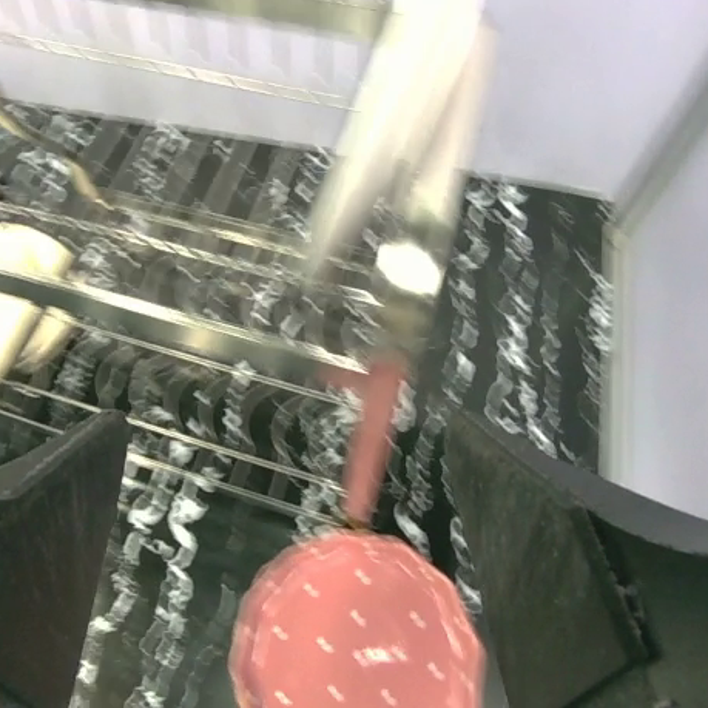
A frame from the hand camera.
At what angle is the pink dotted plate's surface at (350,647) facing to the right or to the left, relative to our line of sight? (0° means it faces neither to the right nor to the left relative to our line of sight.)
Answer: 5 deg left
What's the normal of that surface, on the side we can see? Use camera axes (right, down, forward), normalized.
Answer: x=-0.08, y=-0.44, z=-0.89
